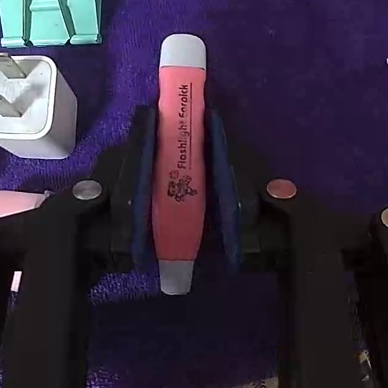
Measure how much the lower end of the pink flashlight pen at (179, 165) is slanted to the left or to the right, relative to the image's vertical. 2 degrees to the left.
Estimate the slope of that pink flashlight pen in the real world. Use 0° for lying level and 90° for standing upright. 1 degree.
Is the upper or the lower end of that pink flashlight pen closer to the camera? The lower end.
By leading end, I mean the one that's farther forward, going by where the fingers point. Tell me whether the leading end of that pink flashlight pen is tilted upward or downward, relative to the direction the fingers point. Upward.
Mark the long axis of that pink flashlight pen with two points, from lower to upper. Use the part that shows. (173, 295) and (184, 34)
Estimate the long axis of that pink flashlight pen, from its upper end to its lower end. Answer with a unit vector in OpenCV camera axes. [-0.03, 1.00, -0.08]
